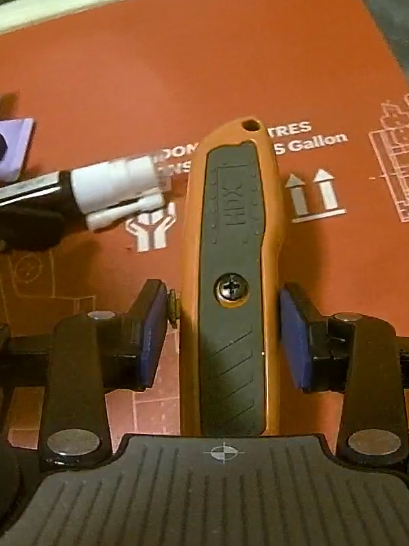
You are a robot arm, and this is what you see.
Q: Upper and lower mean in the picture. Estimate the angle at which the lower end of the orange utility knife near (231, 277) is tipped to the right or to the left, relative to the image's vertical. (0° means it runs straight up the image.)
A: 2 degrees left
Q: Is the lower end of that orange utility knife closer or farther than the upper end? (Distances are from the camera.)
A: closer
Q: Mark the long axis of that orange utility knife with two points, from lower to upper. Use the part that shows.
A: (225, 437) and (237, 117)
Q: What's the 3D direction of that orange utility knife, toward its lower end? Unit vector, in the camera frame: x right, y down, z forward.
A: [-0.06, 0.91, -0.42]
